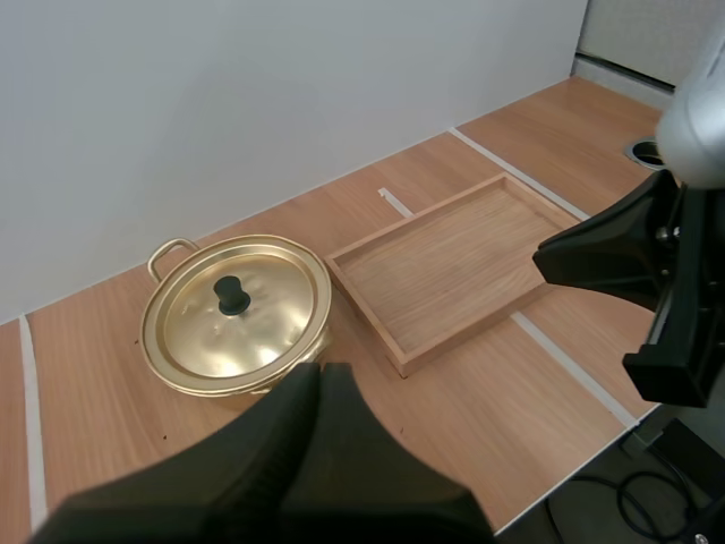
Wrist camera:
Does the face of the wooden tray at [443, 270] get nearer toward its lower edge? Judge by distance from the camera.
Yes.
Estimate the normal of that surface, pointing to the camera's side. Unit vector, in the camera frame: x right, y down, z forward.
(-0.10, -0.65, -0.75)
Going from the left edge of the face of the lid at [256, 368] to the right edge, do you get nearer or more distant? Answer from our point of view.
Nearer.
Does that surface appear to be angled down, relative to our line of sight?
No.
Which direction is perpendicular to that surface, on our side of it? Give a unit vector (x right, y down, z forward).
(-0.12, -0.66, -0.74)
